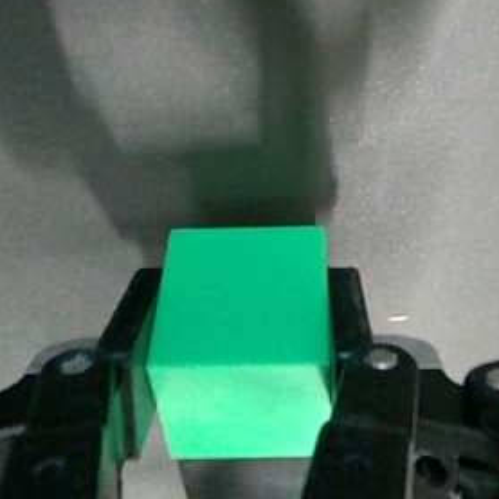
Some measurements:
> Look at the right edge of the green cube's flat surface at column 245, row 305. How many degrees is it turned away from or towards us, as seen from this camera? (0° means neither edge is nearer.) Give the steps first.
Normal (right, down, forward): [-0.06, -0.61, -0.79]
Result: 4° towards
